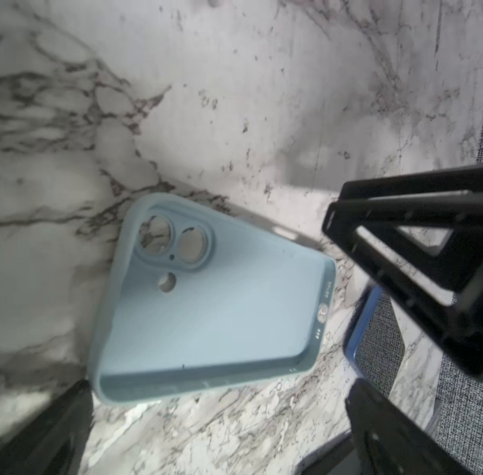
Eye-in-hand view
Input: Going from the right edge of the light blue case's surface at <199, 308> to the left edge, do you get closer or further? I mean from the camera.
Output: closer
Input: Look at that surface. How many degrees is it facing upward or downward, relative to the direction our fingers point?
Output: 16 deg upward
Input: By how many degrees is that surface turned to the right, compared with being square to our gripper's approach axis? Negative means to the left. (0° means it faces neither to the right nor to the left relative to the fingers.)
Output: 38
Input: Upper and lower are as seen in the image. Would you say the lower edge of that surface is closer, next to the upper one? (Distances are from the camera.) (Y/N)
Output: N
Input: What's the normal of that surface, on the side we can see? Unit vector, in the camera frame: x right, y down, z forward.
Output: [0.68, 0.13, -0.72]
